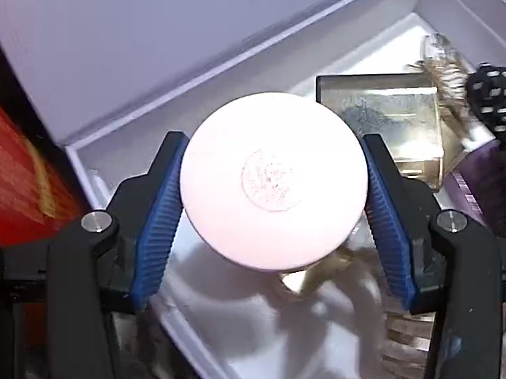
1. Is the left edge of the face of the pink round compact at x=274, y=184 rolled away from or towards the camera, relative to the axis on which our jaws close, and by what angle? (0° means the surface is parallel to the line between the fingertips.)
Away by 1°.
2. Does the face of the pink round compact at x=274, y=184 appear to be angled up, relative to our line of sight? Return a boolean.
True
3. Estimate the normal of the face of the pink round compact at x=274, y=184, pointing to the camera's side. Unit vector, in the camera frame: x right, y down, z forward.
(-0.03, -0.26, -0.96)
